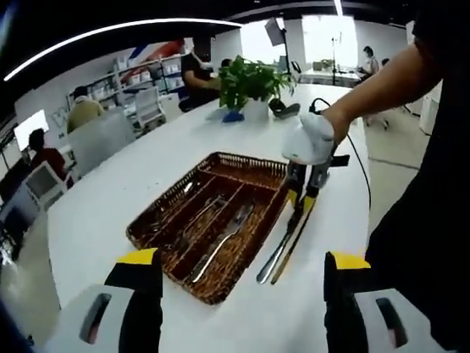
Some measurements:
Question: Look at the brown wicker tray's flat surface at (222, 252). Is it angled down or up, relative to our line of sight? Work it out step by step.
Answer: Normal (right, down, forward): x=-0.16, y=-0.79, z=-0.59
Result: up

